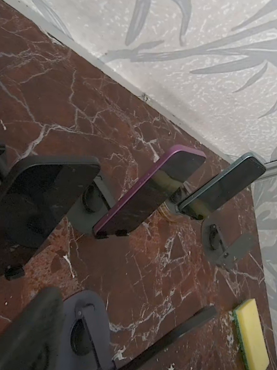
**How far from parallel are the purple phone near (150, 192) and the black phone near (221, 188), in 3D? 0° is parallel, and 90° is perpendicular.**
4 degrees

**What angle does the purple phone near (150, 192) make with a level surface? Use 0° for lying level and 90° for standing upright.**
65 degrees

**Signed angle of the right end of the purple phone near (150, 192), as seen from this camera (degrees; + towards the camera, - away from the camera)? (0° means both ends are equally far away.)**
26

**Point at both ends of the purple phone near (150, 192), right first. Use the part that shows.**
(198, 146) and (98, 241)

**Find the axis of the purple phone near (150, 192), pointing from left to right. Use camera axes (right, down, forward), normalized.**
(0.67, -0.60, -0.44)

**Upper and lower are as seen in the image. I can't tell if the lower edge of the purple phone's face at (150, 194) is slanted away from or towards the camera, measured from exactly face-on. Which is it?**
Away from the camera

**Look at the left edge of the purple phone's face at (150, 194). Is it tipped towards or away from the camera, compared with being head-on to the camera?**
Towards the camera

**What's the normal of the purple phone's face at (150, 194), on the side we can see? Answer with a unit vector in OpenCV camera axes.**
(0.43, 0.79, -0.44)

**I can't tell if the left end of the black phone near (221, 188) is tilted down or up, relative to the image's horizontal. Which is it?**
Down

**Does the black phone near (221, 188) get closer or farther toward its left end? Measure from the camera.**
Farther

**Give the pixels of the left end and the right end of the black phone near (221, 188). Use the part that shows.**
(183, 218) and (260, 158)

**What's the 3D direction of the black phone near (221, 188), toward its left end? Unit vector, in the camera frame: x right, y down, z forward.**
(-0.71, 0.55, 0.45)

